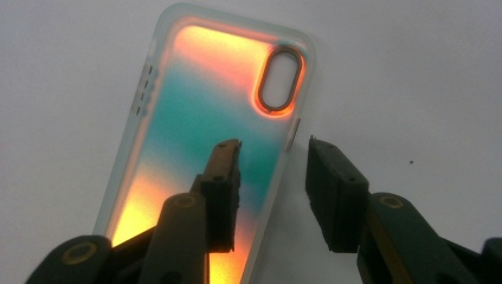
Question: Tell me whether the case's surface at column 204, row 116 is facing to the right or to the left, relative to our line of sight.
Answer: To the left.

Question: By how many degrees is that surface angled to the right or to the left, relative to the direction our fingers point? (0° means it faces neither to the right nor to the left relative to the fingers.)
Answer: To the left by 5°.

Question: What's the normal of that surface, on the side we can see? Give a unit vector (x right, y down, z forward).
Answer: x=-0.07, y=-0.01, z=-1.00

